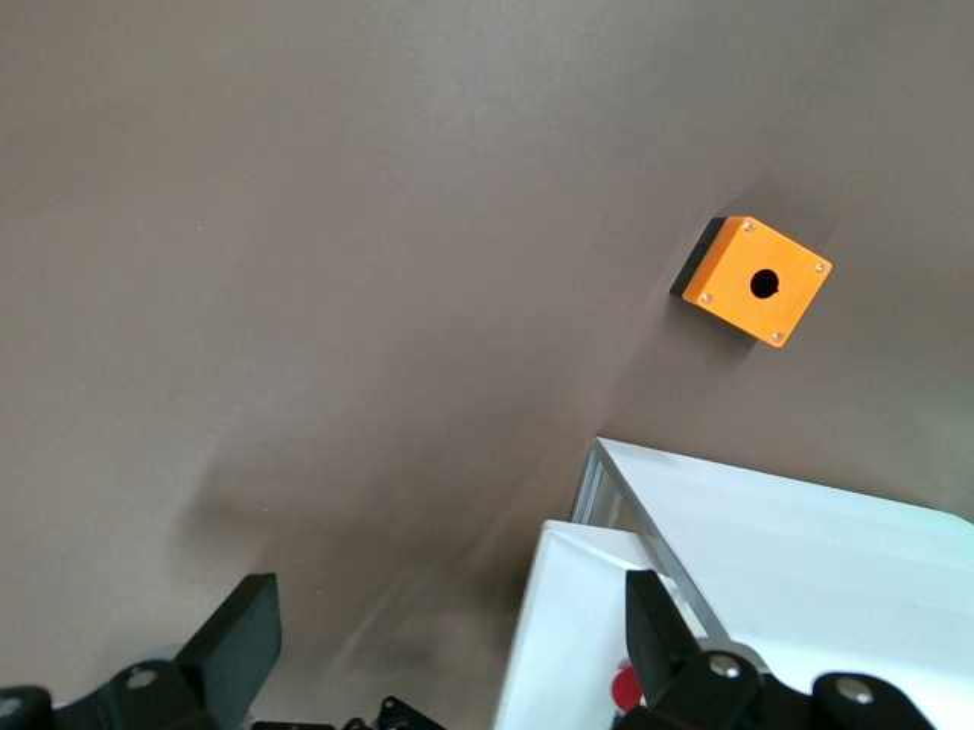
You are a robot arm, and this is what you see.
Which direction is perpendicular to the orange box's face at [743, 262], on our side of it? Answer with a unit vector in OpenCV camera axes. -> [0.02, 0.24, -0.97]
